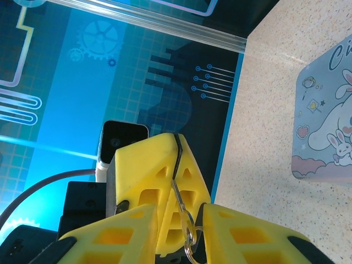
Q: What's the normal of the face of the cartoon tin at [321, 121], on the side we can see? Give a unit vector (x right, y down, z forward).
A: [-0.97, -0.21, -0.10]
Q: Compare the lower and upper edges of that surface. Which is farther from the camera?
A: upper
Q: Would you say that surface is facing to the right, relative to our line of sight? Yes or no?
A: no
